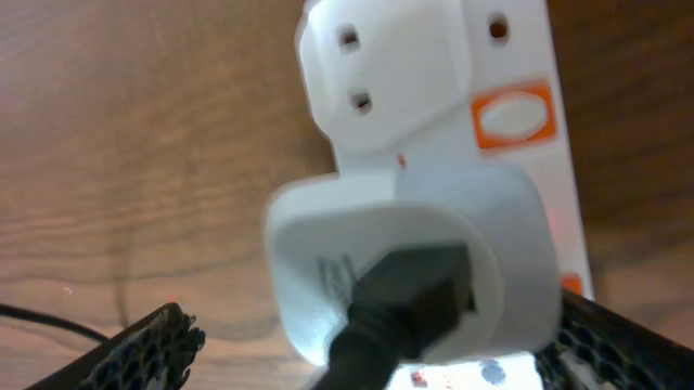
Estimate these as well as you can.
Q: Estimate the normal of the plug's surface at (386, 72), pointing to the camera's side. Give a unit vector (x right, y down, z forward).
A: x=-0.33, y=0.17, z=-0.93
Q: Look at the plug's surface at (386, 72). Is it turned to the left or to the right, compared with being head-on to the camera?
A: Left.
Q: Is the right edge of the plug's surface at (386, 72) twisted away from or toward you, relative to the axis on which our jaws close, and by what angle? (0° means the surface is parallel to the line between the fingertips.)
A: 19 degrees toward.
